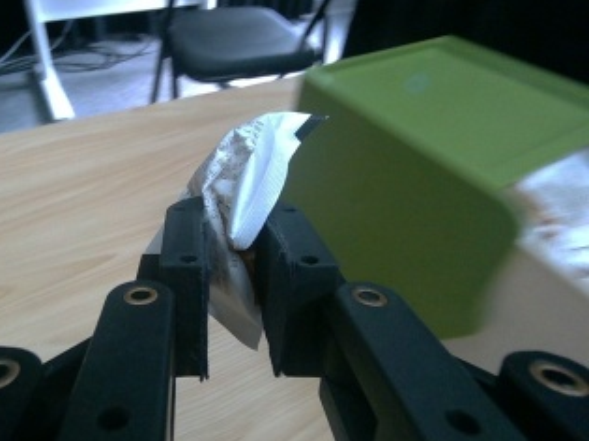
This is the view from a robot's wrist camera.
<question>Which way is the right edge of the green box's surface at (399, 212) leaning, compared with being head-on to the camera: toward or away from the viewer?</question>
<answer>Toward the viewer</answer>
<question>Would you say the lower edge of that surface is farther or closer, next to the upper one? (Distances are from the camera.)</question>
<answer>Farther</answer>
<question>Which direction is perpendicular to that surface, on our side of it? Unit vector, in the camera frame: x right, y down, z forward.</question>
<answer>x=-0.75, y=0.32, z=-0.58</answer>
